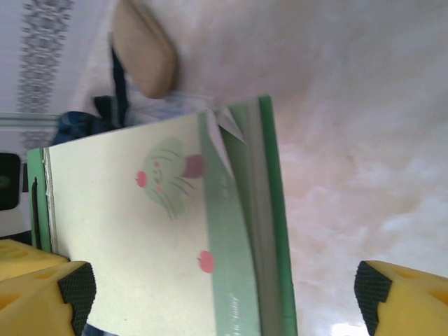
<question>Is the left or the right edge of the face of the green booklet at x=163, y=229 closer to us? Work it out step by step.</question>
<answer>Normal (right, down, forward): x=-0.53, y=0.03, z=-0.85
Result: Right.</answer>
